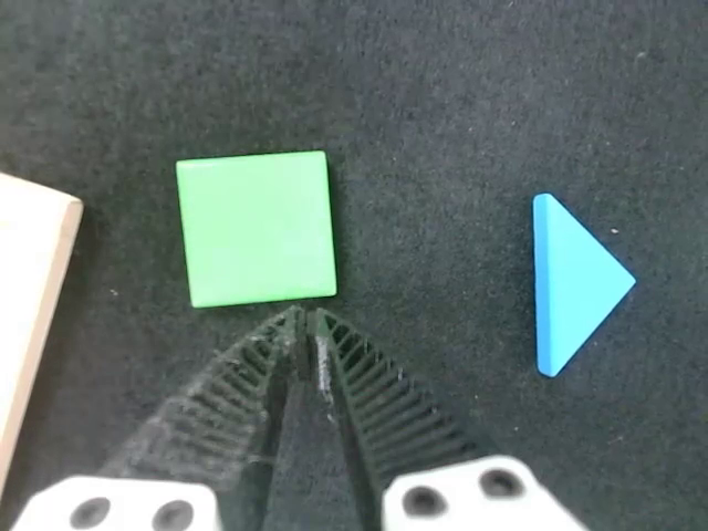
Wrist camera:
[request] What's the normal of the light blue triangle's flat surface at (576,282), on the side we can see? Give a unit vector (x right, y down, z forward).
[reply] (0.07, 0.06, -1.00)
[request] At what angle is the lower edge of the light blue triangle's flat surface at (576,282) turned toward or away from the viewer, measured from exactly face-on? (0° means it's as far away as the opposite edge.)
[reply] 5 degrees away from the viewer
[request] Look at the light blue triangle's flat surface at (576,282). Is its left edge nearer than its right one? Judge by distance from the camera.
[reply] yes
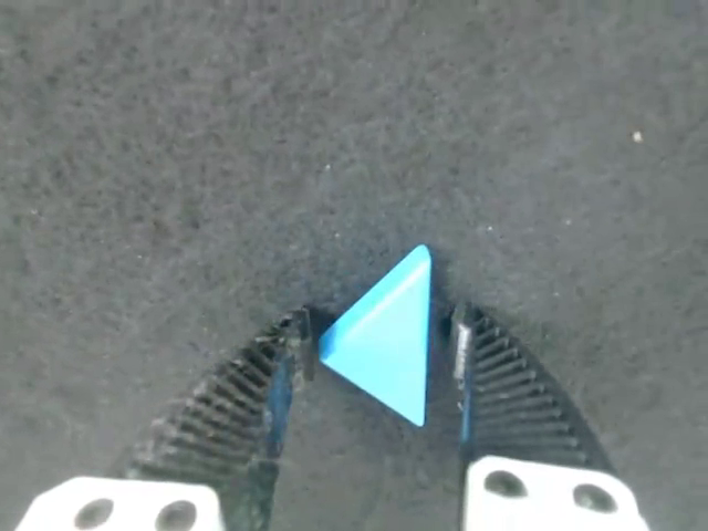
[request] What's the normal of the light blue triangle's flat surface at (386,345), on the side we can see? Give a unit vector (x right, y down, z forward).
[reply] (-0.04, 0.45, -0.89)
